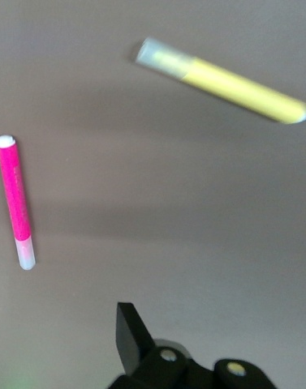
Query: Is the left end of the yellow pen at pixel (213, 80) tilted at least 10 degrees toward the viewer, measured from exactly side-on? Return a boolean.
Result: True
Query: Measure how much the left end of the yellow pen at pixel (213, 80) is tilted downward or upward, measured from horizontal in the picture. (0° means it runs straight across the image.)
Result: Up by 23 degrees.
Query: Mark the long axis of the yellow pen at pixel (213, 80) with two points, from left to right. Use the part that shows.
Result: (133, 45) and (305, 119)
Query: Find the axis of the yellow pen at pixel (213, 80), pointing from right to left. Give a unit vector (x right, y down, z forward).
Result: x=-0.86, y=-0.35, z=-0.38
